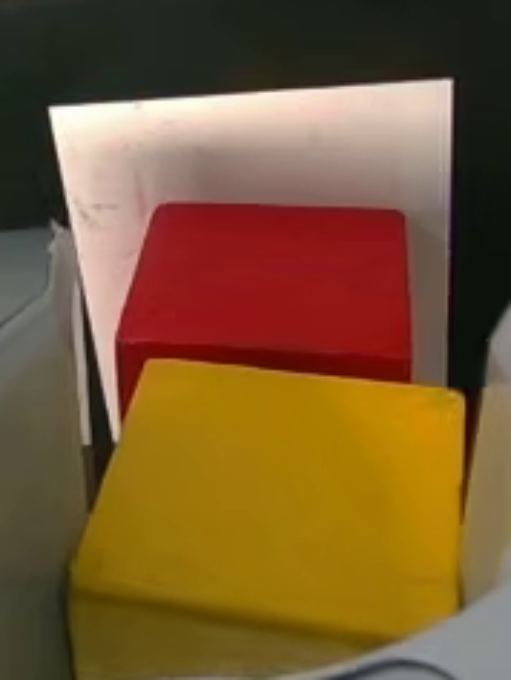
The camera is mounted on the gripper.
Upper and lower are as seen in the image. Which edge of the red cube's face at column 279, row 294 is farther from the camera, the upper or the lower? The upper edge.
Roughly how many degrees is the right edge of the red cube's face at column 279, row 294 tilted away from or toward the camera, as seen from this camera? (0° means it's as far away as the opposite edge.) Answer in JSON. {"direction": "away", "degrees": 2}
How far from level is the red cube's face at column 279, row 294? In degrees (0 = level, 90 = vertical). 89 deg.
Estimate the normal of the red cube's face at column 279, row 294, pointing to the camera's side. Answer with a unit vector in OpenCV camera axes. x=0.01, y=-0.80, z=-0.59
